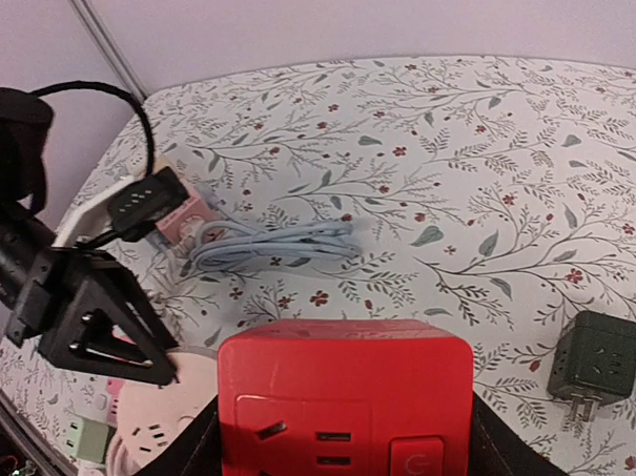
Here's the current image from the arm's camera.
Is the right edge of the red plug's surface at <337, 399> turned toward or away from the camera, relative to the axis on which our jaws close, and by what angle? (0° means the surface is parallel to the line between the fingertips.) 2° toward
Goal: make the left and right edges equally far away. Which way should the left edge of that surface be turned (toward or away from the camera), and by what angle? turn it 3° toward the camera
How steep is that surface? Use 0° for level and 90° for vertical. 28°
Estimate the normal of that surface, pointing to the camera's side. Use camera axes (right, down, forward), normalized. [-0.11, -0.14, -0.99]
